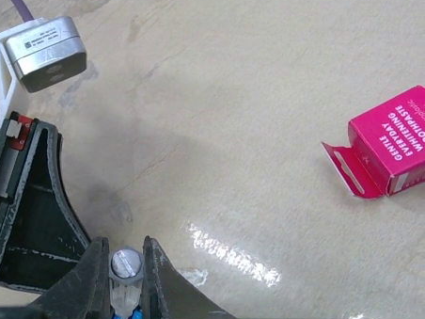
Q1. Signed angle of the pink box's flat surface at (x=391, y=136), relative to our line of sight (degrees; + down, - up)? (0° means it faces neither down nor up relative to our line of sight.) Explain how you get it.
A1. Normal (right, down, forward): x=-0.37, y=-0.41, z=-0.83
Result: -27

